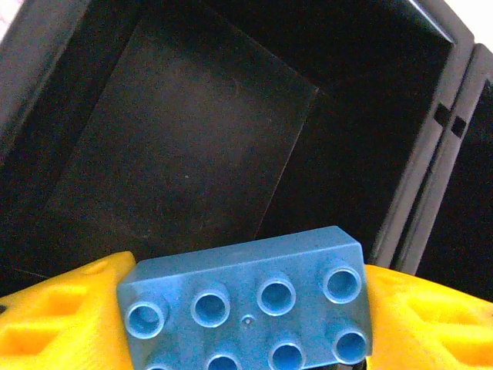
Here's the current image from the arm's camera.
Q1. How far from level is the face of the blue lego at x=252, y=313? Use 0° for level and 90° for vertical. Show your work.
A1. Normal (right, down, forward): (0.03, -0.03, -1.00)
Up: (0.41, 0.08, -0.91)
Result: 24 degrees

